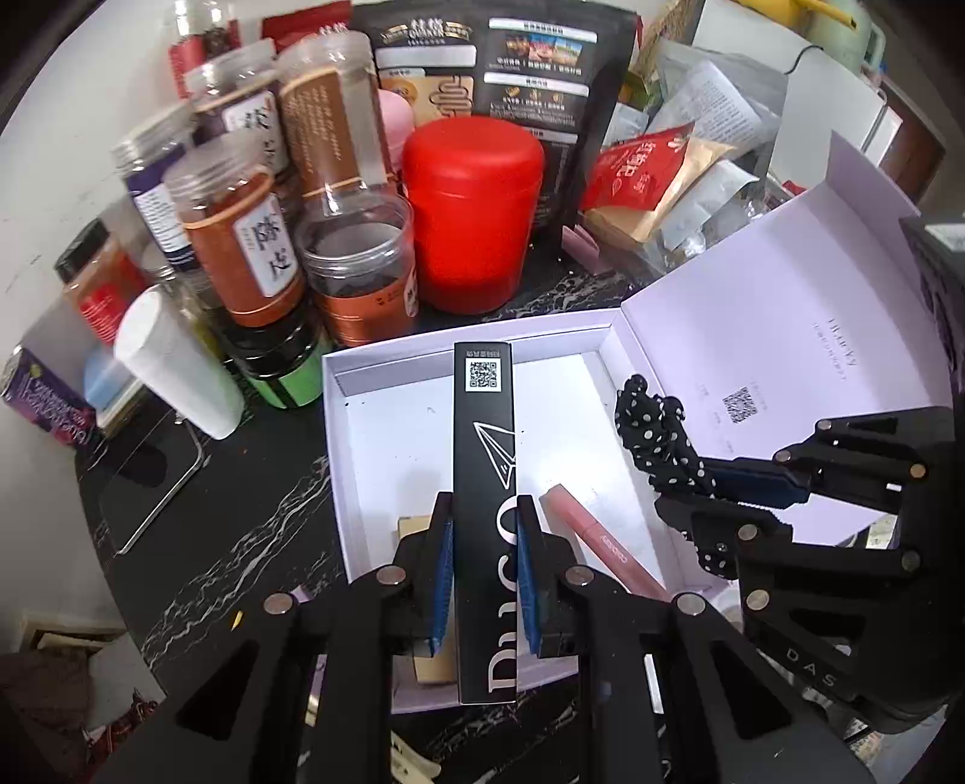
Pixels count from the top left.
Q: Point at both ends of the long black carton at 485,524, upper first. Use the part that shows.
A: 483,341 and 487,704
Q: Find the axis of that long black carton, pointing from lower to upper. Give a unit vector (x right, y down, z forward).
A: [-0.01, -0.97, 0.25]
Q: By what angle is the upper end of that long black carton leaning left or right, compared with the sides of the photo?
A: left by 1 degree
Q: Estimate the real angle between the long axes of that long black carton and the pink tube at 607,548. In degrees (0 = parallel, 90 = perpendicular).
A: 49 degrees
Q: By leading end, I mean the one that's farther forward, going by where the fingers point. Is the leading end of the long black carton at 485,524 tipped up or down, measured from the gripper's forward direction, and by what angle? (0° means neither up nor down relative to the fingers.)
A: up by 62 degrees
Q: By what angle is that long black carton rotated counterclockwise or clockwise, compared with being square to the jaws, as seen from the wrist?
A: counterclockwise by 1 degree
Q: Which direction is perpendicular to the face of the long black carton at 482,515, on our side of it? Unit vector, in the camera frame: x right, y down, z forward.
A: [0.05, -0.26, -0.97]
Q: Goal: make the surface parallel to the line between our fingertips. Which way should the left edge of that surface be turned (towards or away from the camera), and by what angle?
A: turn it away from the camera by 2 degrees
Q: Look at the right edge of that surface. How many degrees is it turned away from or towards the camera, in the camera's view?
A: away by 3 degrees
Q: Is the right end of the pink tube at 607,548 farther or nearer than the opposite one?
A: nearer
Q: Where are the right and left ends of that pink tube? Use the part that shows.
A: 665,605 and 548,490
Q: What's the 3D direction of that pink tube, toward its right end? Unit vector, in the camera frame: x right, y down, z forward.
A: [0.54, 0.49, -0.68]
